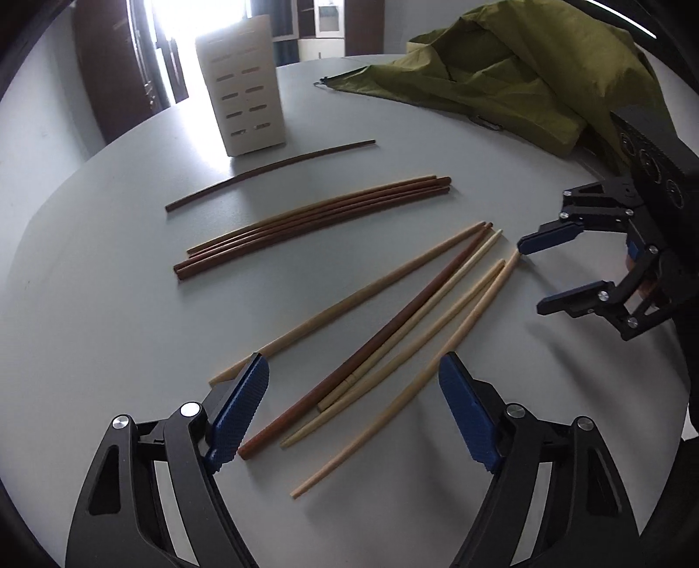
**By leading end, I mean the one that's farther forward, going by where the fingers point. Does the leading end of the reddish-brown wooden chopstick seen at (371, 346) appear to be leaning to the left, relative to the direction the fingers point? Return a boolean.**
False

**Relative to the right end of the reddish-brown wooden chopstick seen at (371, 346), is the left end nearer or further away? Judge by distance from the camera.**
Nearer

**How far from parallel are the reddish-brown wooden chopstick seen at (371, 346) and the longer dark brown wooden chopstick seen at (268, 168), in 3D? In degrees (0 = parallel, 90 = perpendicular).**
13°

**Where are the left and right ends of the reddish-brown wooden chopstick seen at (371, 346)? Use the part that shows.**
(240, 455) and (492, 224)

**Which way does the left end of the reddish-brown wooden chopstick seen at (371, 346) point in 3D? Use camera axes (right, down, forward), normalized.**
(-0.73, 0.56, -0.40)

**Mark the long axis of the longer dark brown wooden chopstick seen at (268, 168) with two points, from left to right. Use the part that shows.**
(165, 210) and (375, 141)

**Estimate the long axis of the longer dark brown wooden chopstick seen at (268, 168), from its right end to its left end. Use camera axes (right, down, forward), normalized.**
(-0.86, 0.40, -0.32)

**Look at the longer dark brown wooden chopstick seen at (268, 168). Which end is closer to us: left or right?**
The left end

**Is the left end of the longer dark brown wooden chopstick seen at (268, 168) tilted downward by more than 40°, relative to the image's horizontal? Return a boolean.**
False

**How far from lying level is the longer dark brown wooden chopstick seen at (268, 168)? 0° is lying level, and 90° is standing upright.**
1°

